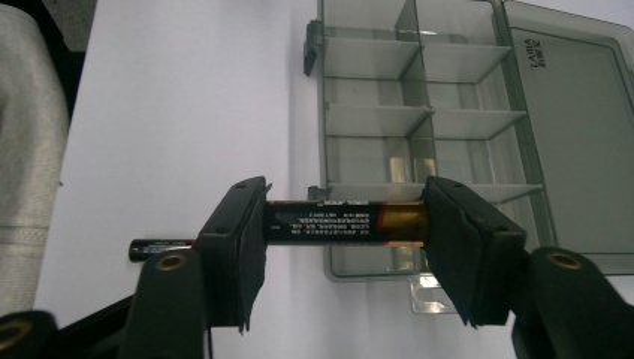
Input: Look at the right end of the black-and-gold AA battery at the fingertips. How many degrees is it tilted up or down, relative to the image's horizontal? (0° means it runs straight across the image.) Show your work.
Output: Ends: right (427, 224); left (264, 224)
Result: 0°
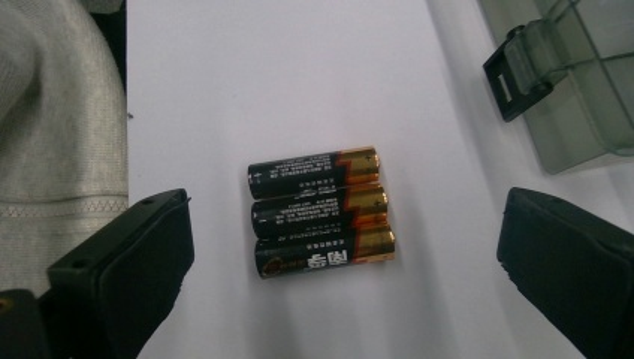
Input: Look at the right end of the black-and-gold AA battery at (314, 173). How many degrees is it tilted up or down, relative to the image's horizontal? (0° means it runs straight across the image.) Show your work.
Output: Ends: right (379, 162); left (249, 184)
Result: 10° up
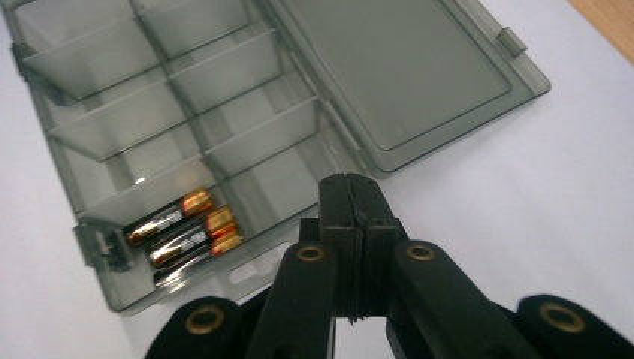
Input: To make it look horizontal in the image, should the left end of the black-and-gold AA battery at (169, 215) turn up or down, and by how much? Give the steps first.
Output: Ends: left (126, 238); right (209, 194)
Result: Turn it 28° up
